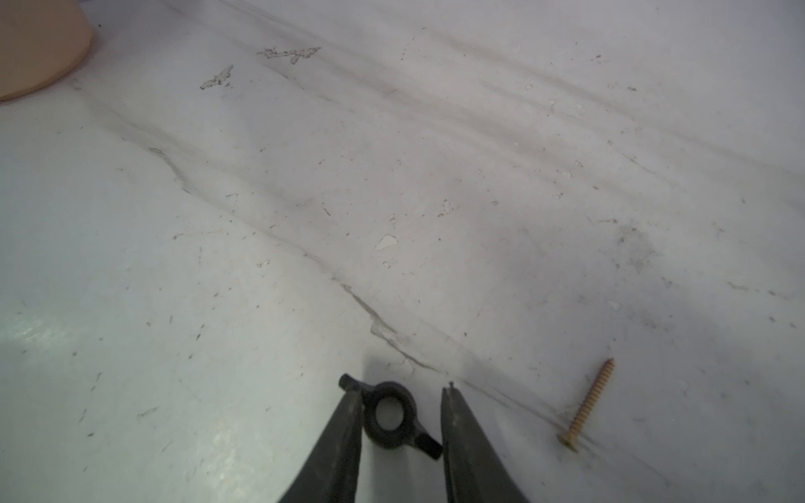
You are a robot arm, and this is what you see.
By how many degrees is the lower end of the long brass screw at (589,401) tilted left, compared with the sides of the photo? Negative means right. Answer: 28
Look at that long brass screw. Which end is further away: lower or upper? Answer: Upper
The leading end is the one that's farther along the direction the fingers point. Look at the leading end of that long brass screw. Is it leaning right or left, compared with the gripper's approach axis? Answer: Right
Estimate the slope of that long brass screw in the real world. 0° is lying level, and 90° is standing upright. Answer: 2 degrees
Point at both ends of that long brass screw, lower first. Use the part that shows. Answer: (565,446) and (612,358)
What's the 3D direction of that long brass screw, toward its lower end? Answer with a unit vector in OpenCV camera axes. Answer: x=-0.69, y=0.64, z=-0.34
